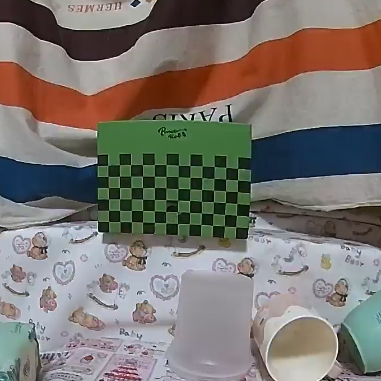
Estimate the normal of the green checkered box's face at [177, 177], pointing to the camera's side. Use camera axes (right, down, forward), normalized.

[-0.02, 0.03, -1.00]

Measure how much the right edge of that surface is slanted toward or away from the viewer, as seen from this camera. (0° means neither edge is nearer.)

toward by 3 degrees

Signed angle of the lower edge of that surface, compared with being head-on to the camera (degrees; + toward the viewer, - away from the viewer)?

0

